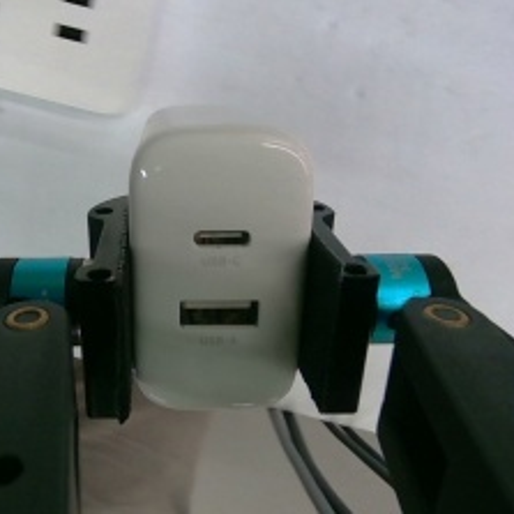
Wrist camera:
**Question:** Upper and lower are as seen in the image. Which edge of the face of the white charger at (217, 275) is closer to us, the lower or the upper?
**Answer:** the upper edge

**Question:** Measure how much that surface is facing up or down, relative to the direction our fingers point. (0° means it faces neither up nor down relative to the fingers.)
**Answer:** 3 degrees up

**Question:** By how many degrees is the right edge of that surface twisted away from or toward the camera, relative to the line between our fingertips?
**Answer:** 1 degree toward the camera

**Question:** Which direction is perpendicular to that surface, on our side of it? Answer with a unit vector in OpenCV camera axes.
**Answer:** x=0.17, y=0.30, z=-0.94

